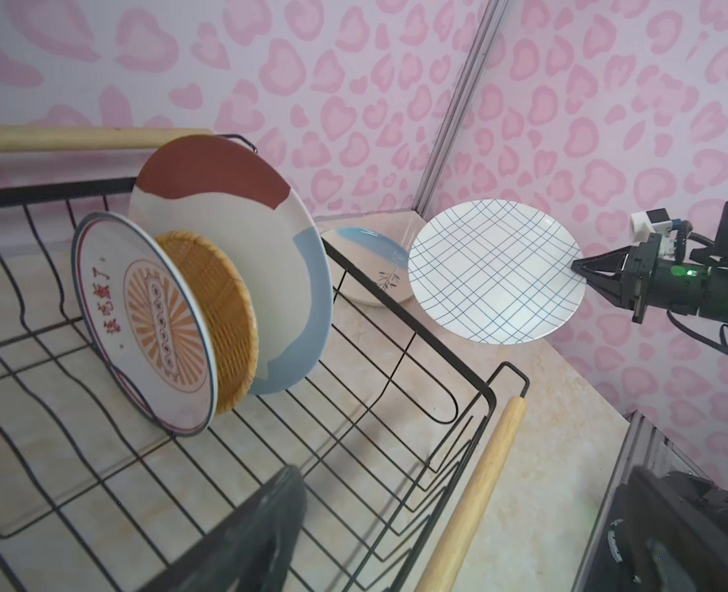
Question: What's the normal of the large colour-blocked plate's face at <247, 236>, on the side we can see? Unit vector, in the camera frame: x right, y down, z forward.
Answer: x=-0.48, y=0.29, z=-0.83

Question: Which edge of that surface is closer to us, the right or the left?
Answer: Right

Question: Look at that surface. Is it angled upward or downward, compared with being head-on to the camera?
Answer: Down

